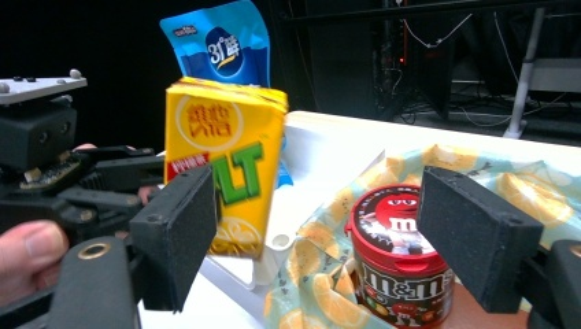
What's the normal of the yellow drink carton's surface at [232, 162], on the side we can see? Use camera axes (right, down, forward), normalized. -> (-0.02, 0.32, -0.95)
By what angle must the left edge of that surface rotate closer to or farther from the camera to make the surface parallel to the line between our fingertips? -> Turn it closer to the camera by 2°.
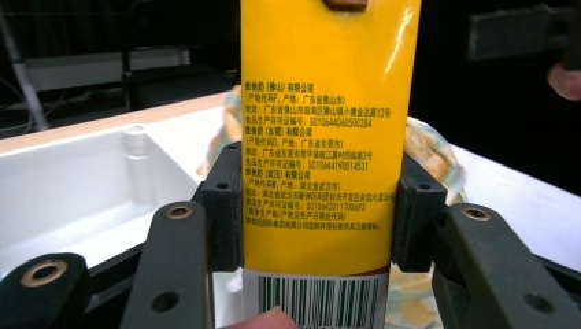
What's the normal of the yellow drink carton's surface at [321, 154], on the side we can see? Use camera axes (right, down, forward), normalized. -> (0.00, 0.18, -0.98)
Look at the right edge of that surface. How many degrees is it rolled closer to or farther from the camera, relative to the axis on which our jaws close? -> 0°.
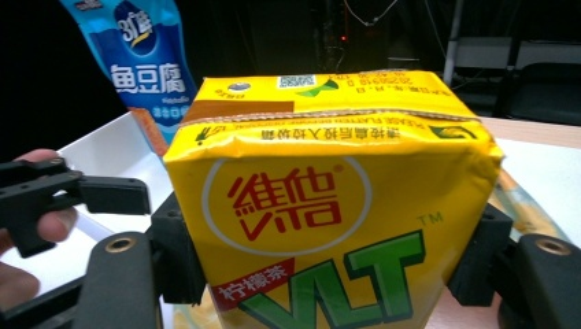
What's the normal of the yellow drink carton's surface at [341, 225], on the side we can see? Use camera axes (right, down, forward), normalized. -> (0.00, 0.54, -0.84)
